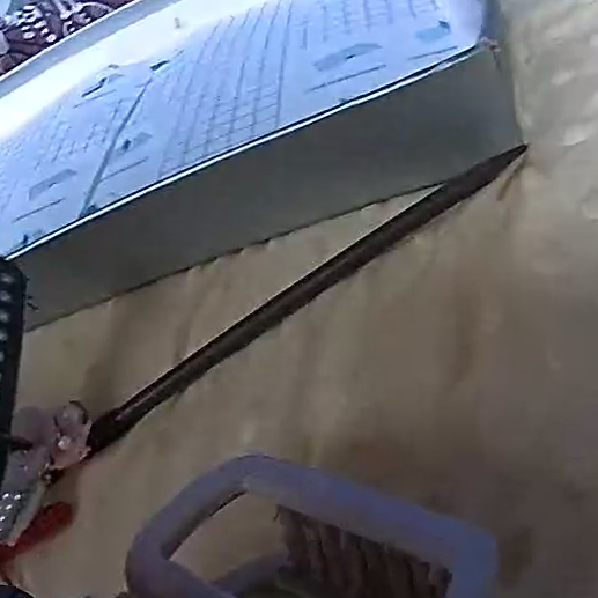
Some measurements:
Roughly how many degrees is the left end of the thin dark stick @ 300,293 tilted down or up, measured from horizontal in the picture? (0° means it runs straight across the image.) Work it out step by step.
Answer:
Ends: left 83,446; right 523,148
Result: 34° down
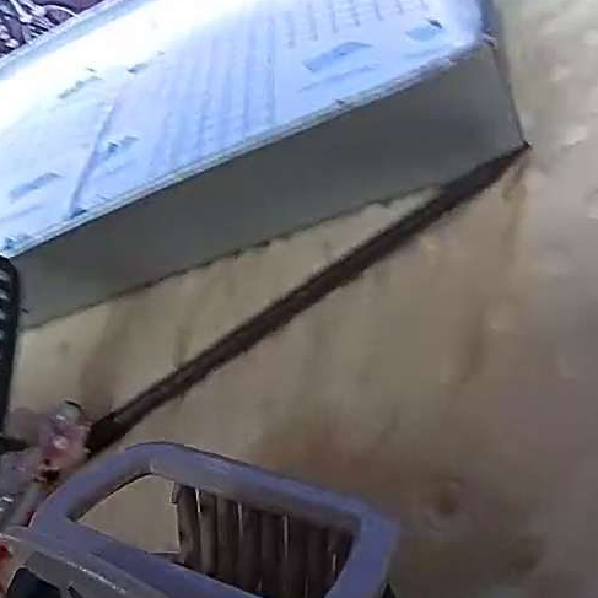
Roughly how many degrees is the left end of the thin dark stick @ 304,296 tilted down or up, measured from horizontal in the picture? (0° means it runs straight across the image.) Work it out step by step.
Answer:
Ends: left 84,446; right 523,149
Result: 34° down
